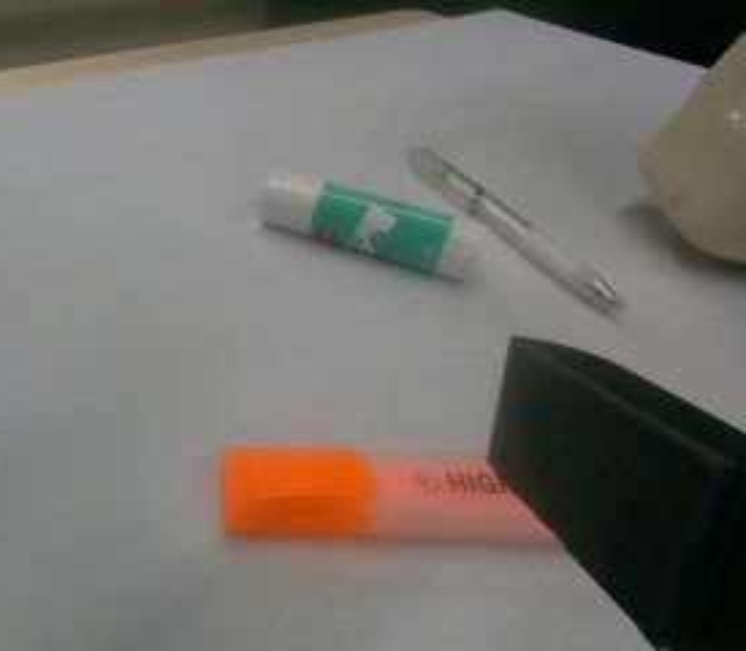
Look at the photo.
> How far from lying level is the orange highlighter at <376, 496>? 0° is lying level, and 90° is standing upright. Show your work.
Ends: right <557, 508>; left <222, 486>
Axis, left to right (right, down, forward): (0.94, 0.07, 0.32)
Up: (0.25, -0.74, -0.63)
Result: 1°
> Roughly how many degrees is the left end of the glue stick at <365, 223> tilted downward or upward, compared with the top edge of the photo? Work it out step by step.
Ends: left <263, 193>; right <477, 256>
Result: 16° up
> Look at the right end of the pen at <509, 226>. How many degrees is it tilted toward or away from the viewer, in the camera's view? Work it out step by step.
Ends: right <622, 310>; left <408, 150>
Axis, left to right (right, down, forward): (0.52, 0.65, -0.56)
Result: 34° toward
